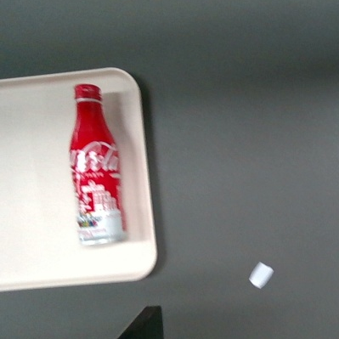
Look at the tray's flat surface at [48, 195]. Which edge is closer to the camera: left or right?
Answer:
Right
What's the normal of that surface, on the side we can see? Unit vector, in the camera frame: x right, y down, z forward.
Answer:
[-0.33, -0.08, -0.94]
